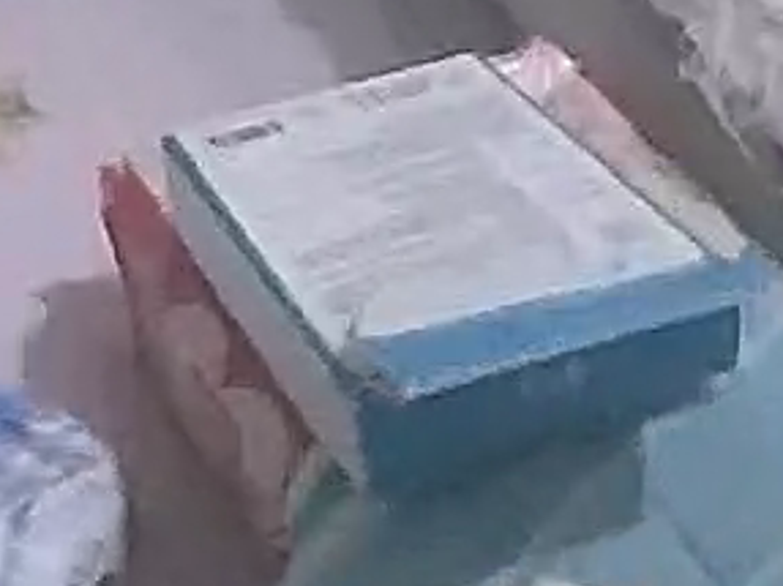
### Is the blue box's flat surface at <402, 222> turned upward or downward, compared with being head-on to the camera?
Up.

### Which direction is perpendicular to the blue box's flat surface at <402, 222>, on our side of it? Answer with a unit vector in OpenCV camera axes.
x=-0.07, y=-0.86, z=-0.51

